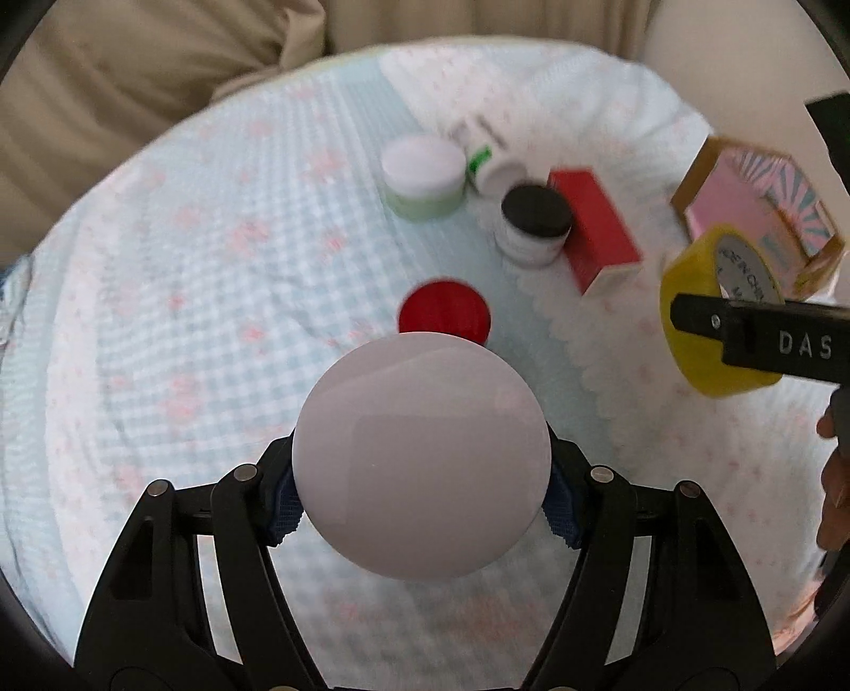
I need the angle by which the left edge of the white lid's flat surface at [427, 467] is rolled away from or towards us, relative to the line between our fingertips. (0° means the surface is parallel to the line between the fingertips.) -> 1° away from us
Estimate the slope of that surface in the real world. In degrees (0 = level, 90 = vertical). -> 4°
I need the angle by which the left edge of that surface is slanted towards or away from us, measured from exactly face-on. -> 0°
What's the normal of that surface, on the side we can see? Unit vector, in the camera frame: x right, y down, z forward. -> (0.00, -0.28, -0.96)
